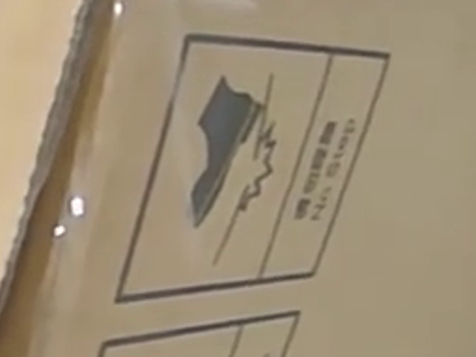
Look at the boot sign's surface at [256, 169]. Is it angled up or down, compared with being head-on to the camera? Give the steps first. Normal (right, down, forward): (0.83, 0.26, -0.49)
Result: Down.
